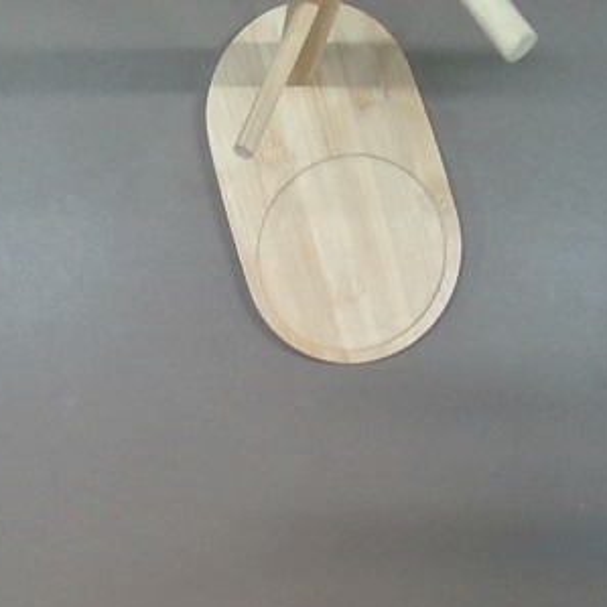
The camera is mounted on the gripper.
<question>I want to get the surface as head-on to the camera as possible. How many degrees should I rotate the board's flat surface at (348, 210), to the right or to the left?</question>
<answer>Turn it 8° to the left.</answer>
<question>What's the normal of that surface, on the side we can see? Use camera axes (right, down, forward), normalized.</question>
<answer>[0.08, -0.01, -1.00]</answer>
